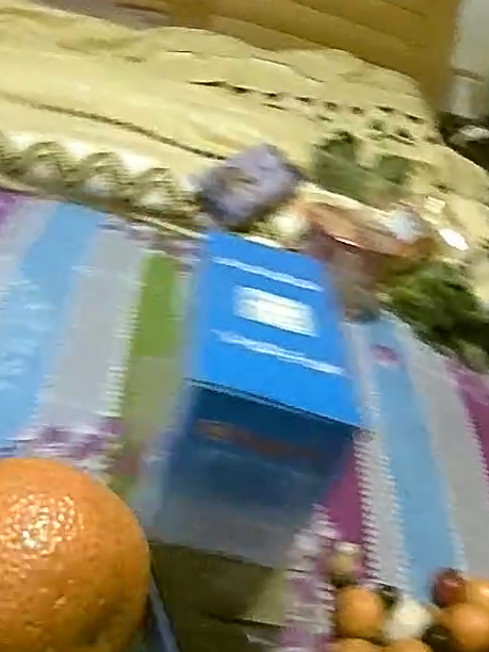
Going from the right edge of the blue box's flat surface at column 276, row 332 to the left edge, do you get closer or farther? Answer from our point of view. Closer
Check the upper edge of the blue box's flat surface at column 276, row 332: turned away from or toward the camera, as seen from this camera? Away from the camera
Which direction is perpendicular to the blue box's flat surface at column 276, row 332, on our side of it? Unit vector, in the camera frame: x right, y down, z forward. x=0.32, y=-0.82, z=-0.47
